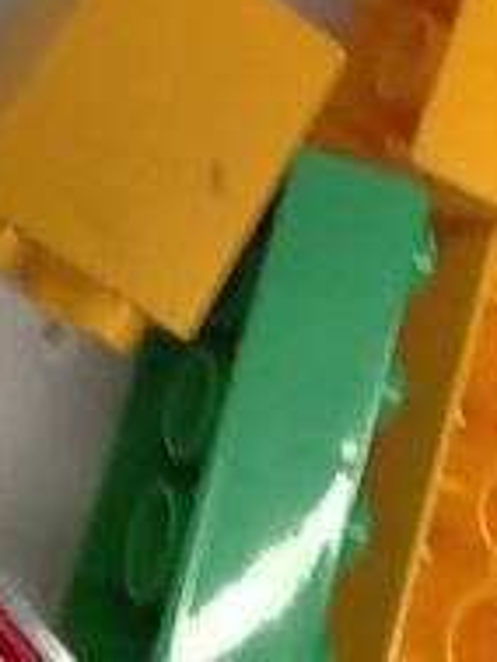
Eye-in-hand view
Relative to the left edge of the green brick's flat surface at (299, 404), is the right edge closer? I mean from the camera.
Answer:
No.
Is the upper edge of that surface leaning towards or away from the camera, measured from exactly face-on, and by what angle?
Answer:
Towards by 11°.
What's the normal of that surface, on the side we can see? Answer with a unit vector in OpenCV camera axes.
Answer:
(0.39, 0.13, -0.91)
